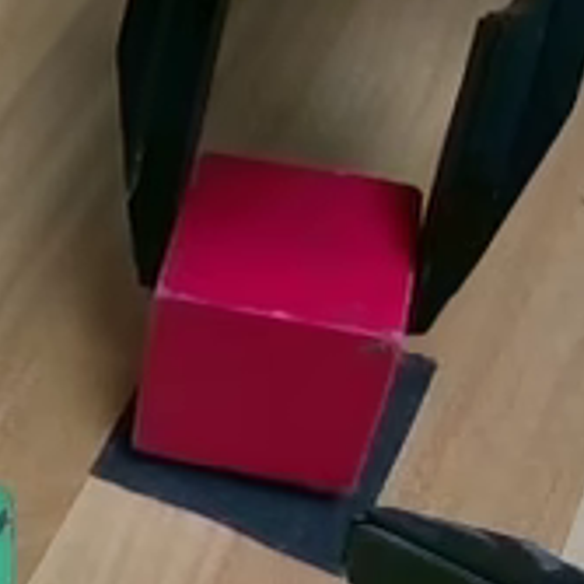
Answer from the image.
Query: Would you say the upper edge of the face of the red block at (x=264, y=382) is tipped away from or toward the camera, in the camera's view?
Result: toward
